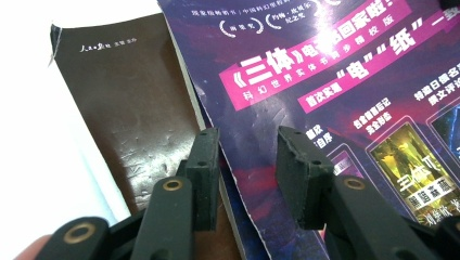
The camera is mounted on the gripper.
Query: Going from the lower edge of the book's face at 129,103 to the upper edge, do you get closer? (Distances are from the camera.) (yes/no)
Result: No.
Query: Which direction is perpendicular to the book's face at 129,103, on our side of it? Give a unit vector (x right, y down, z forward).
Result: [0.19, -0.45, -0.87]
